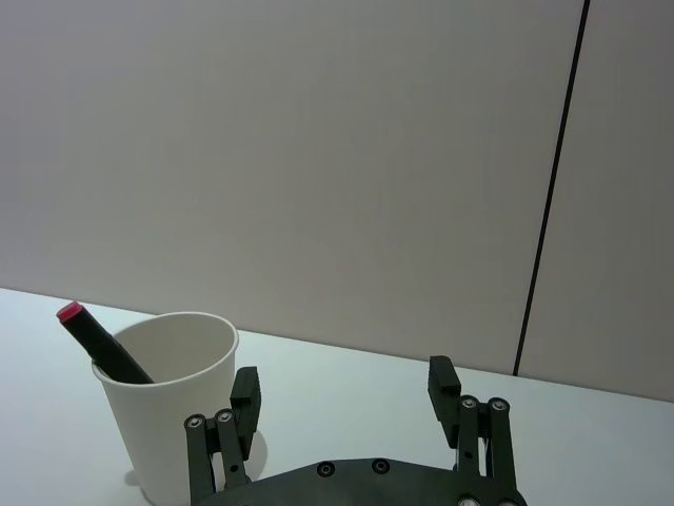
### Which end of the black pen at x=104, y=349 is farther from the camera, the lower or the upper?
The lower end.

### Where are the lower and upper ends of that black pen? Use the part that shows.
x=144, y=389 and x=63, y=308

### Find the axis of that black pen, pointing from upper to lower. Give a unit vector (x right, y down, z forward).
(0.47, 0.79, 0.40)

